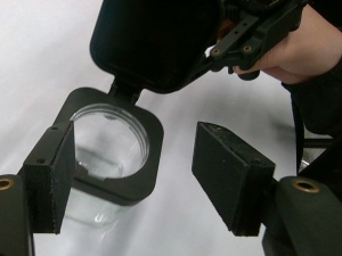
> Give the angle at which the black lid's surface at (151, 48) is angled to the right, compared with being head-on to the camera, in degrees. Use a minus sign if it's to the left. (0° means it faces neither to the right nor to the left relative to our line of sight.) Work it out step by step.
Normal (right, down, forward): [-0.01, 0.59, -0.81]
Result: -4
